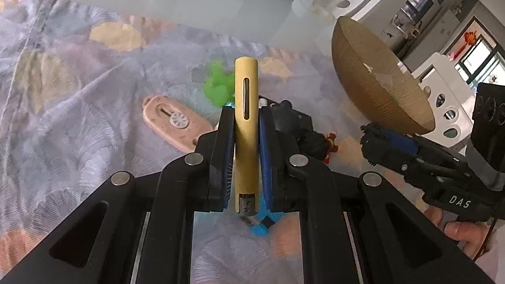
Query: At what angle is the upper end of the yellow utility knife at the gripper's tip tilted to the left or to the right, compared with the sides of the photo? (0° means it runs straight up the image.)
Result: 0 degrees.
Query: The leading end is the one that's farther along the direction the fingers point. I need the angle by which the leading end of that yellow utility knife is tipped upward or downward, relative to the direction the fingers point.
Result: 59 degrees up.
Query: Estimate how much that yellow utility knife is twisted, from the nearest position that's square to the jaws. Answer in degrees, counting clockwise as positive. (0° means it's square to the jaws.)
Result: 0
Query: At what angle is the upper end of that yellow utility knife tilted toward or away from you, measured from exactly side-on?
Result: 5 degrees toward.
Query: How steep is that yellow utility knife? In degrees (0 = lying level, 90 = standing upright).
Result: 31 degrees.
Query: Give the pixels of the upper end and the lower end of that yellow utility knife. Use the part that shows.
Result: (x=246, y=56) and (x=246, y=216)
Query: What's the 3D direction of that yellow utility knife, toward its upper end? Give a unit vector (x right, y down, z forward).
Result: [0.00, -1.00, -0.10]
